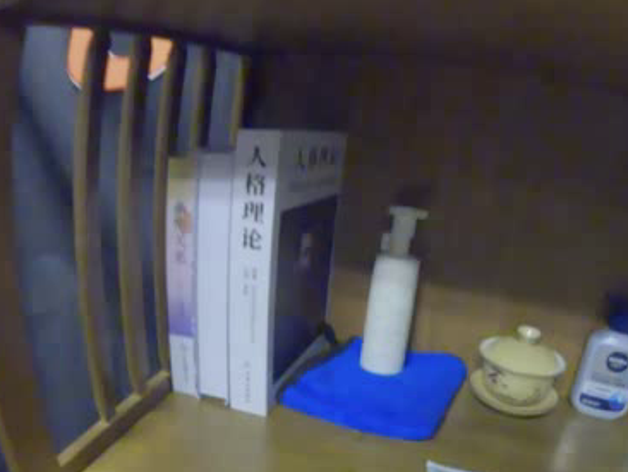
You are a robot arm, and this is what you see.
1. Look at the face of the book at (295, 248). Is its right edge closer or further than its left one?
Further
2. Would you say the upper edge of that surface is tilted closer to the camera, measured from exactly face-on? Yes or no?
Yes
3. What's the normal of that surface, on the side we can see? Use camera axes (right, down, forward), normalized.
(0.93, 0.13, -0.33)
